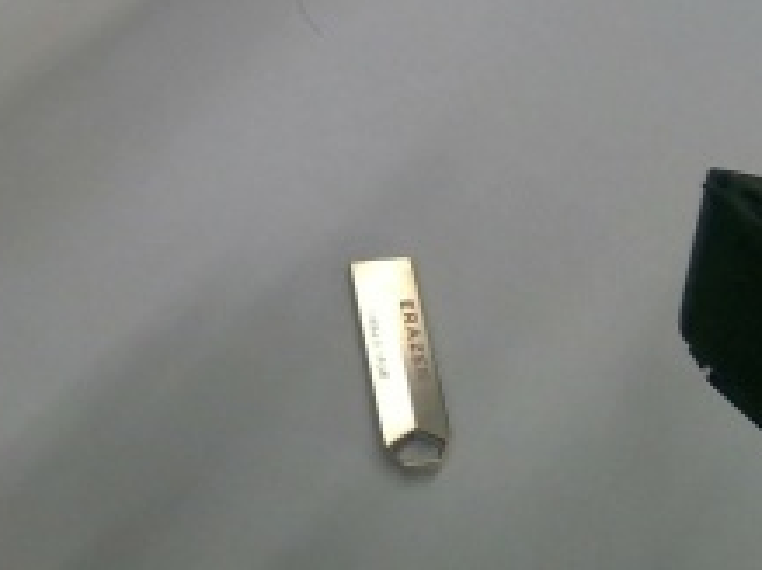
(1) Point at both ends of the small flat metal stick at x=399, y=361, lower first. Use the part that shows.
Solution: x=423, y=472 and x=377, y=257
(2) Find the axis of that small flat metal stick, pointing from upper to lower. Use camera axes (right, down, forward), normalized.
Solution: (0.18, 0.92, -0.35)
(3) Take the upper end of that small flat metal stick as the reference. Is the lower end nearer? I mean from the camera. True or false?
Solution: True.
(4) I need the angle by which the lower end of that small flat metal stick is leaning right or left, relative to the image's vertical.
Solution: 12° right.
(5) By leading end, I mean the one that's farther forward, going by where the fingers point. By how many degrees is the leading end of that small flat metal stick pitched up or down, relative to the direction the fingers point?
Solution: 41° up.
